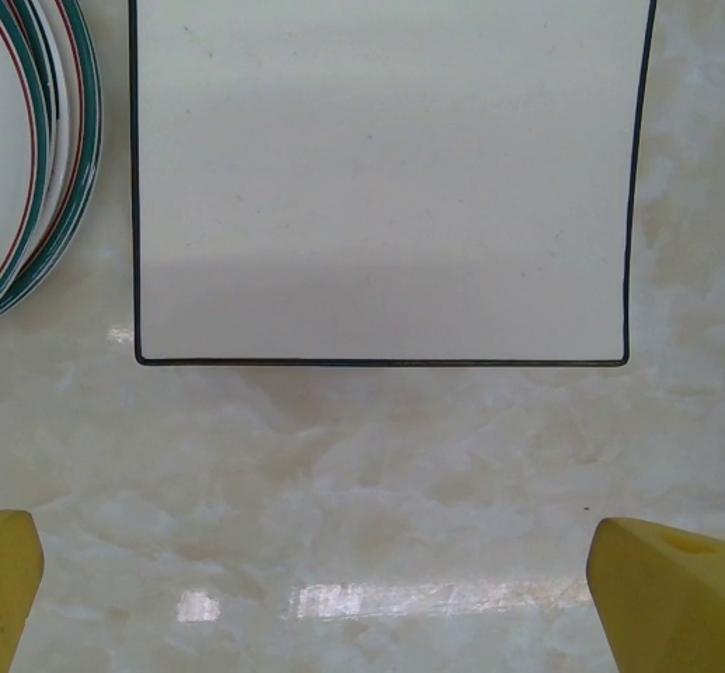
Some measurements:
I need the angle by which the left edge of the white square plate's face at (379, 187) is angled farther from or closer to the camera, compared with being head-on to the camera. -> closer by 9 degrees
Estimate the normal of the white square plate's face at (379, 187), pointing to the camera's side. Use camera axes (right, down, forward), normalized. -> x=0.12, y=0.14, z=-0.98
